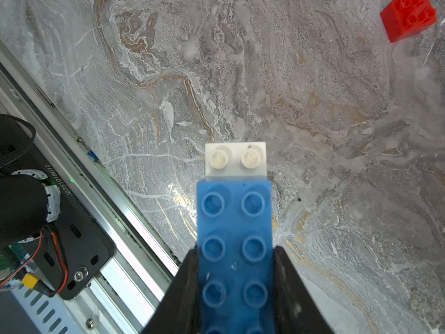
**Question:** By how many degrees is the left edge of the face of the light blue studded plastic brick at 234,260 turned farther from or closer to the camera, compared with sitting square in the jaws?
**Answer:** 1° closer

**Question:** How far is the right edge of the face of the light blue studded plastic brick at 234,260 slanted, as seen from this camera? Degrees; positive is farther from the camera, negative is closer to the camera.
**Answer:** 0

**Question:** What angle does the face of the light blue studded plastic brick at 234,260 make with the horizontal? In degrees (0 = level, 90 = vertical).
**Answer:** 6°

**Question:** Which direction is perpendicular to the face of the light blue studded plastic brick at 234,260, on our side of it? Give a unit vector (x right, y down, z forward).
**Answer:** [-0.06, 0.01, -1.00]

